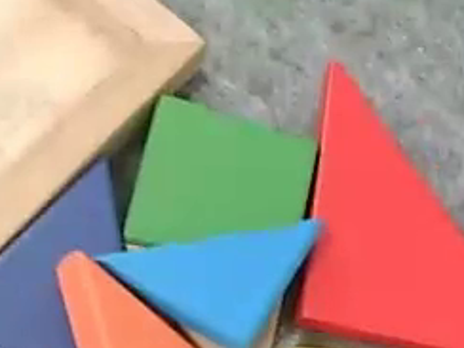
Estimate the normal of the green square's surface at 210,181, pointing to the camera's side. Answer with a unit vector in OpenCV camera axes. (0.13, -0.44, -0.89)
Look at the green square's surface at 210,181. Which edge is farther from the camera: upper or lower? upper
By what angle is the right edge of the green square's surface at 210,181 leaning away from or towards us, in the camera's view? 7° away
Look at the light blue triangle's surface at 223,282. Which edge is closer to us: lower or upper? lower
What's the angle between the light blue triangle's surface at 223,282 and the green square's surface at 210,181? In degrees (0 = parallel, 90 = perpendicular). 2°
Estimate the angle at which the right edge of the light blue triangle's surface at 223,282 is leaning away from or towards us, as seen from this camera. 5° away
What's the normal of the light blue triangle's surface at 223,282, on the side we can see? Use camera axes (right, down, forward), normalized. (0.10, -0.43, -0.90)
